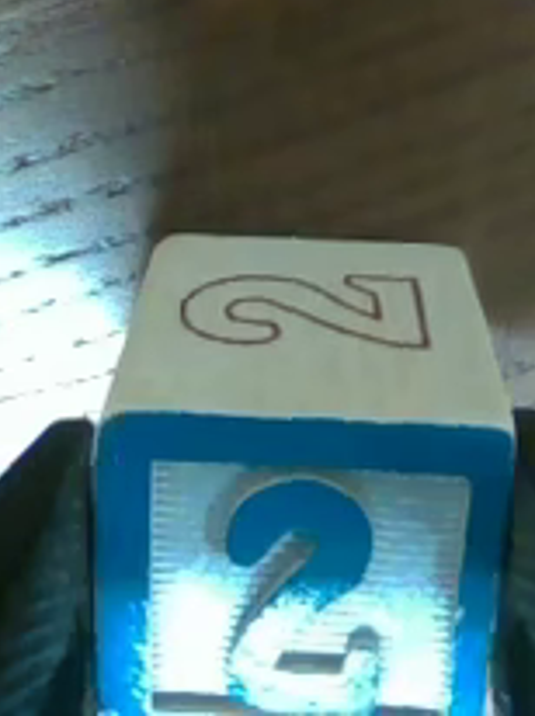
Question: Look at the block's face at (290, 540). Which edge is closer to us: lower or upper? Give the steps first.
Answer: Normal (right, down, forward): x=-0.03, y=0.42, z=-0.91
Result: the upper edge

